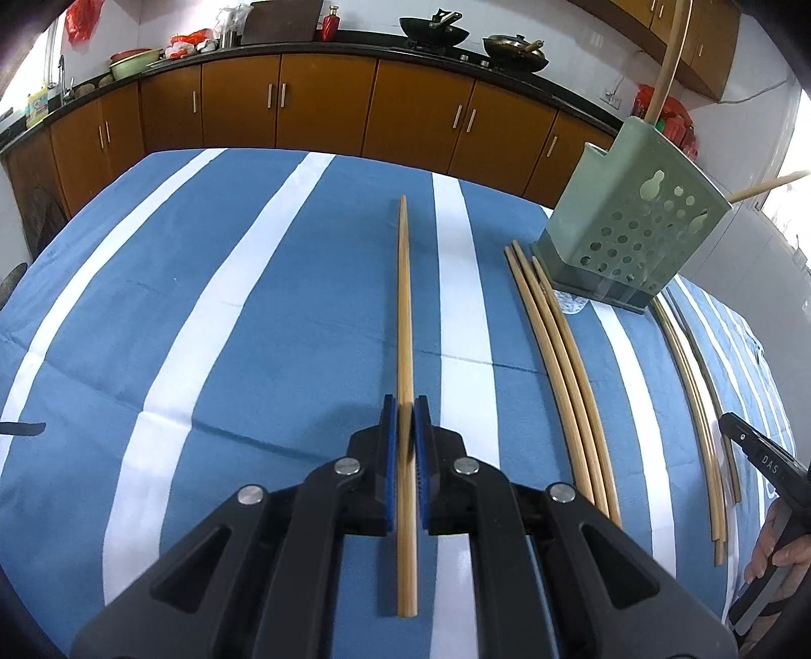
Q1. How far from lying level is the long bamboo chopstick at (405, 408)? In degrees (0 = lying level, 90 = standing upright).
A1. 0°

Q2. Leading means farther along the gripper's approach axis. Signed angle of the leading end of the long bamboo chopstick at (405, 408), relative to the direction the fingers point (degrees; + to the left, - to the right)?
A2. 0

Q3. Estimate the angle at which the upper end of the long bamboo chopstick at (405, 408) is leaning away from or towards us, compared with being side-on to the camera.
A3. Away by 42°

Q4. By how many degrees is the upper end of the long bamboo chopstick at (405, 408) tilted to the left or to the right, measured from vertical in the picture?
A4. Left by 1°

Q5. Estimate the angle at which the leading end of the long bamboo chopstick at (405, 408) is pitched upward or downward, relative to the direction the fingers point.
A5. Up by 36°

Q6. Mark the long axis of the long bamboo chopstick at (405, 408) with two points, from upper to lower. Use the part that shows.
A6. (403, 195) and (407, 617)

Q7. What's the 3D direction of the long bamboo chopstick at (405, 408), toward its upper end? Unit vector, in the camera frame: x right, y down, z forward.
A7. x=-0.01, y=-0.78, z=0.63

